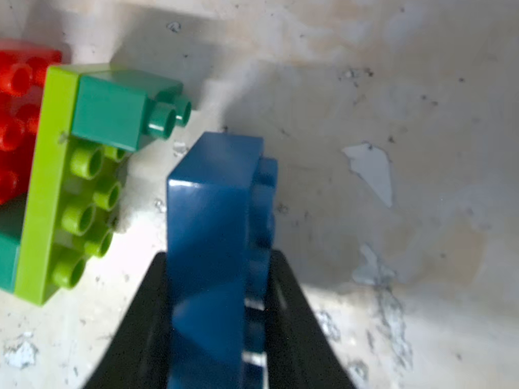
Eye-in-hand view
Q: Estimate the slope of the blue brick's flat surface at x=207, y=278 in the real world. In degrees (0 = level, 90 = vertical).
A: 5 degrees
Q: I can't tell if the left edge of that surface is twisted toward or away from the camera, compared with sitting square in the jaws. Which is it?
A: away
